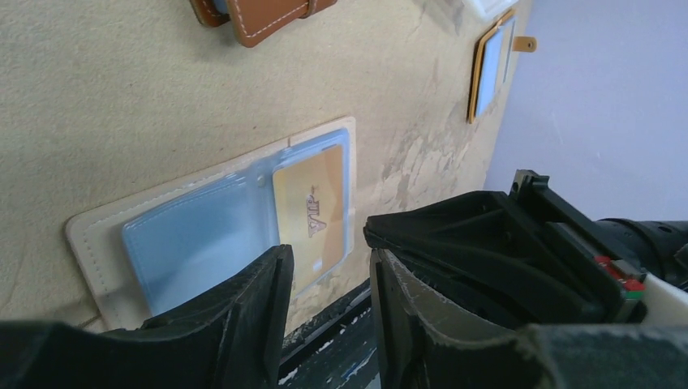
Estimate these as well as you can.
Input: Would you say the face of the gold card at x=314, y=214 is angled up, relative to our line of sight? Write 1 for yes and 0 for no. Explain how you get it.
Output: Normal (right, down, forward): (0.80, 0.28, -0.54)
Result: 0
